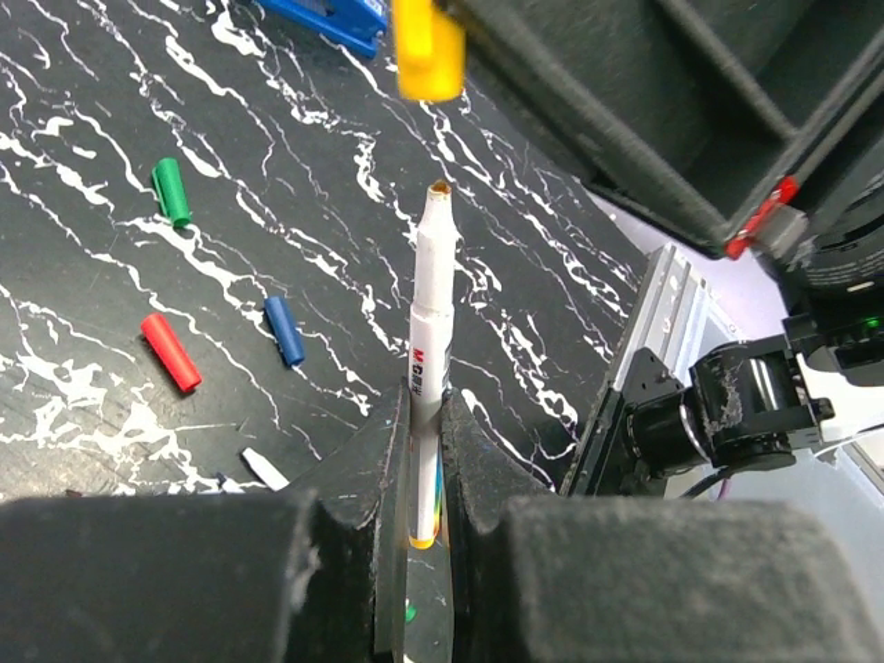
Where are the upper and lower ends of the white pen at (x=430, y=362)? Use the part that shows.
(x=440, y=181) and (x=421, y=549)
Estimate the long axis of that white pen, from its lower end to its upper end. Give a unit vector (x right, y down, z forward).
x=0.05, y=-0.80, z=-0.59
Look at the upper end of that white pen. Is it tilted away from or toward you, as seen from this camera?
toward
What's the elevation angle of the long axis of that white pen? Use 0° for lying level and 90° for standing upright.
52 degrees
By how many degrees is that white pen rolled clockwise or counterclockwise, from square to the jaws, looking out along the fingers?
CW by 3 degrees
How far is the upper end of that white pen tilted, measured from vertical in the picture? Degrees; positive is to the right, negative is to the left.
3
